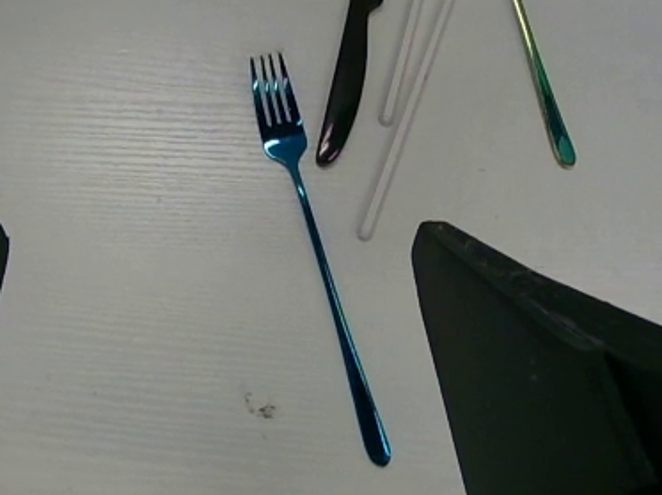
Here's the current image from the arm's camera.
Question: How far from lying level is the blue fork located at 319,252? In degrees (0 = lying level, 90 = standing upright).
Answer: 1 degree

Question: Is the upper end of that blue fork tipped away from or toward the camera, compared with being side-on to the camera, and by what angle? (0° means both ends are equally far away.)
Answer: 4 degrees away

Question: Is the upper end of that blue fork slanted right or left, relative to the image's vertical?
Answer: Left

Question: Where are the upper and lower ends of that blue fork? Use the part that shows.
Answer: 260,56 and 382,466

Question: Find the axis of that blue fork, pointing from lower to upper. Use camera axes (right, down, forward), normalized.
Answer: x=-0.28, y=-0.96, z=0.07

